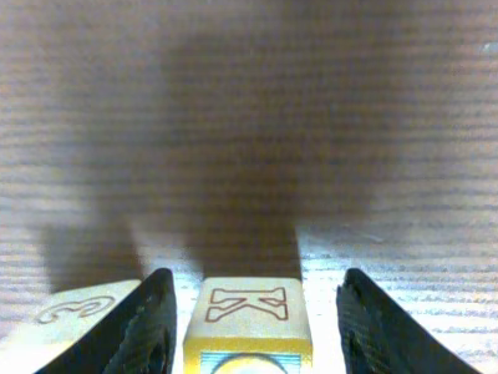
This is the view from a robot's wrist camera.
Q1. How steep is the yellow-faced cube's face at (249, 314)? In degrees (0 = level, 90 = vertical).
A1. 87°

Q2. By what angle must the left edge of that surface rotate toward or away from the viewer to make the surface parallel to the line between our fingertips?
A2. 0°

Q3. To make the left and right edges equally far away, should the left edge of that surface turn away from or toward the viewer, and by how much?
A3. 0°

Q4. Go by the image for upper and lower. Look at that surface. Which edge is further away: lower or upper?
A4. Upper

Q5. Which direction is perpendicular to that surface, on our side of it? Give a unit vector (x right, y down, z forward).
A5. (0.01, -0.96, -0.27)

